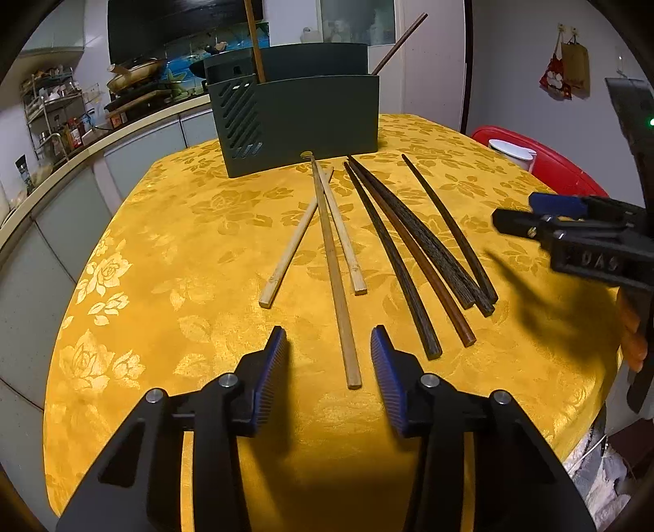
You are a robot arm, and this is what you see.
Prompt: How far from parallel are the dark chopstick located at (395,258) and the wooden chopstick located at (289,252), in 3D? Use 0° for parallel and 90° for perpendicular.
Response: 21°.

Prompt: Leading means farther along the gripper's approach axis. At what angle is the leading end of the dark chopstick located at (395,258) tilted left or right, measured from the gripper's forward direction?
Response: 8° left.

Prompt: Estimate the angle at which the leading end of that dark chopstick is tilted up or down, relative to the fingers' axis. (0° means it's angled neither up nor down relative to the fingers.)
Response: 29° up.

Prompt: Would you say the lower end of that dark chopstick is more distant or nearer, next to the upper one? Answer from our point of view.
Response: Nearer.

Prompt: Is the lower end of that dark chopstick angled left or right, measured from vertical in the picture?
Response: Right.

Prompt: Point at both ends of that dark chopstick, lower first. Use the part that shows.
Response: (437,357) and (344,162)

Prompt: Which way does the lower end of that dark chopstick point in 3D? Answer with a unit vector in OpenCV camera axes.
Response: x=0.13, y=0.68, z=-0.72

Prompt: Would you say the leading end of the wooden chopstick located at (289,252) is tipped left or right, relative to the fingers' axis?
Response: Right.

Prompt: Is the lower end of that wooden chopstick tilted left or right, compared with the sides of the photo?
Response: Left.

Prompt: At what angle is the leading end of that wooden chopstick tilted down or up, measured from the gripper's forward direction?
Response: 32° up.

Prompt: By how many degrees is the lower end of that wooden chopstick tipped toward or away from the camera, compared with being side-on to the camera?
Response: 46° toward.

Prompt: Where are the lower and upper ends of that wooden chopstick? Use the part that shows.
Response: (262,307) and (317,198)

